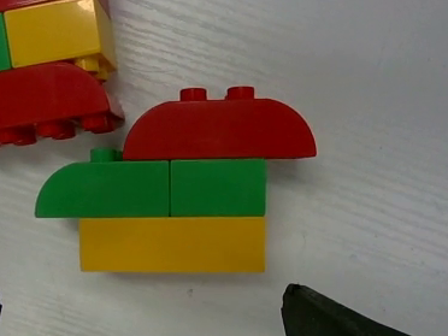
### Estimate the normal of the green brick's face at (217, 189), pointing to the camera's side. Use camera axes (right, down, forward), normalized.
(0.06, 0.01, -1.00)

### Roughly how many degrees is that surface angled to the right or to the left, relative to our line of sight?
Right by 3 deg.

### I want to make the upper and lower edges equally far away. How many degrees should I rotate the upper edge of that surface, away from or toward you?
Turn it away from me by 3 deg.

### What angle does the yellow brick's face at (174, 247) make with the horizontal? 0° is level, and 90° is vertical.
1 deg.

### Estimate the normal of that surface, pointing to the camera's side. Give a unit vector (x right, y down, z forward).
(0.05, 0.02, -1.00)

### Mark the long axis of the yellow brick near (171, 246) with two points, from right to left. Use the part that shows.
(264, 245) and (80, 246)

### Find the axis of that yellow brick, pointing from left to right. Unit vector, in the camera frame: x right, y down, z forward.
(1.00, -0.02, 0.05)

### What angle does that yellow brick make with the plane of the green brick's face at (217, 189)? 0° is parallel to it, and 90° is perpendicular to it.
0 deg.

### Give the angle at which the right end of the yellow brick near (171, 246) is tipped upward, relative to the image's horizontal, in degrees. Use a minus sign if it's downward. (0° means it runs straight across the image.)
0

